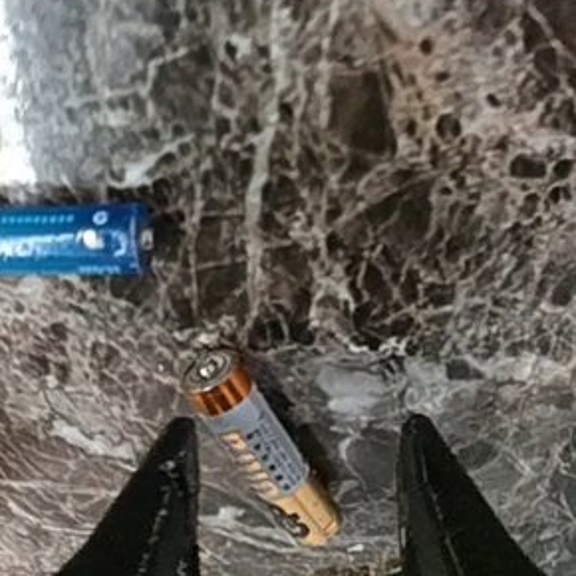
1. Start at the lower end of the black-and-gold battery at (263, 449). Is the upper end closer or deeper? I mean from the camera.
closer
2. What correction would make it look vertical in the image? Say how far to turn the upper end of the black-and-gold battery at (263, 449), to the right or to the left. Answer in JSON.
{"turn": "right", "degrees": 35}
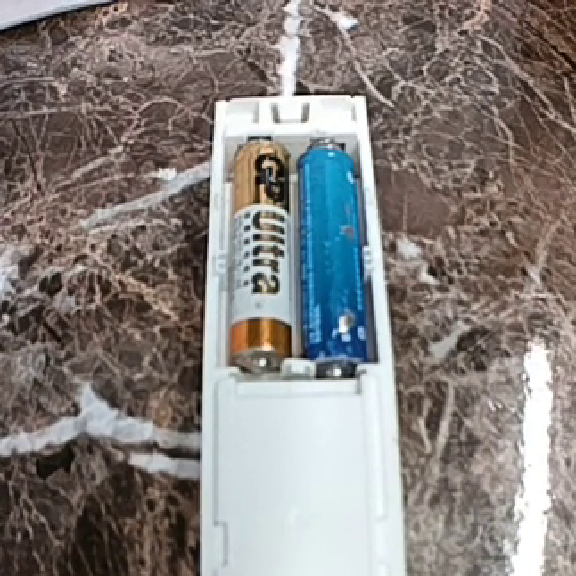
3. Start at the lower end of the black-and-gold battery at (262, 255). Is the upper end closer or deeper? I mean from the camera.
deeper
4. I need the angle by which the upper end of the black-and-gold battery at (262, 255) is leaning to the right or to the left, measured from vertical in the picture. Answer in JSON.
{"direction": "none", "degrees": 0}
